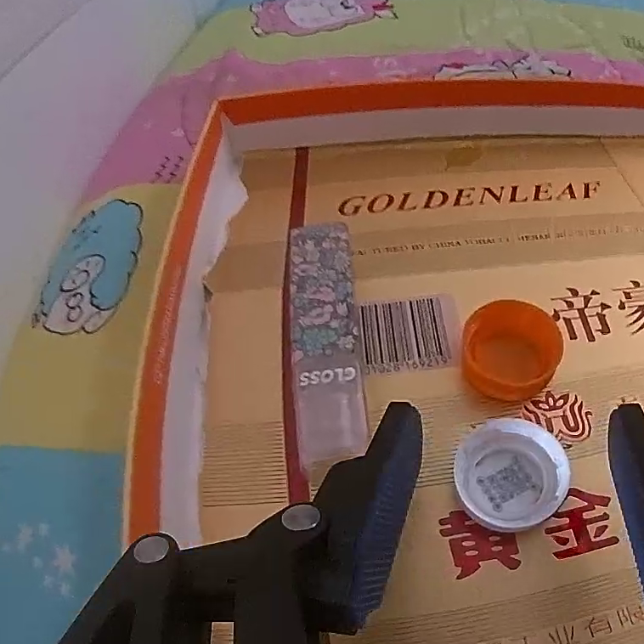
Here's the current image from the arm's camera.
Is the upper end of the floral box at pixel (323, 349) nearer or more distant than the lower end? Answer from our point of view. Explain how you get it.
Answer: Ends: upper (317, 223); lower (336, 474)
Axis, lower to upper (right, down, forward): [-0.05, -0.83, 0.55]
Result: More distant
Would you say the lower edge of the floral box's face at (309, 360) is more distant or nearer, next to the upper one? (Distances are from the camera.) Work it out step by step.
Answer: Normal (right, down, forward): [-0.14, -0.54, -0.83]
Result: Nearer
